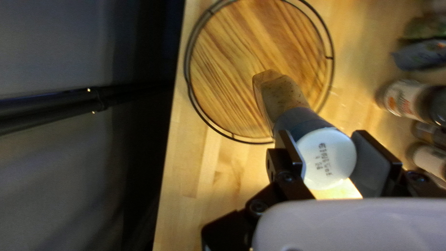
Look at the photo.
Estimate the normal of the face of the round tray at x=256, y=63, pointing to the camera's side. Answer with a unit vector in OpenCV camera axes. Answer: [-0.04, 0.23, -0.97]
